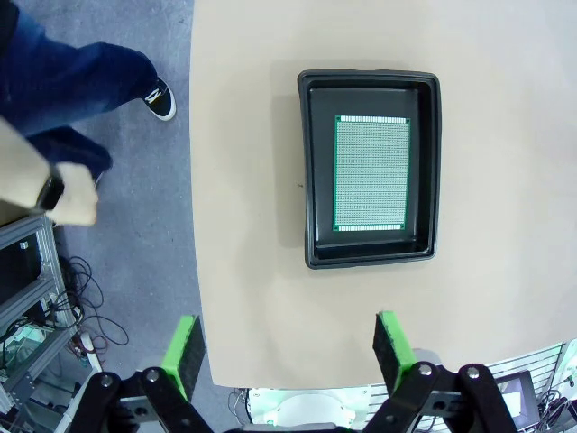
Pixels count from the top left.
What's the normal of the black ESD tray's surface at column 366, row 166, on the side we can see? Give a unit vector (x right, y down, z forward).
x=0.01, y=0.26, z=-0.97

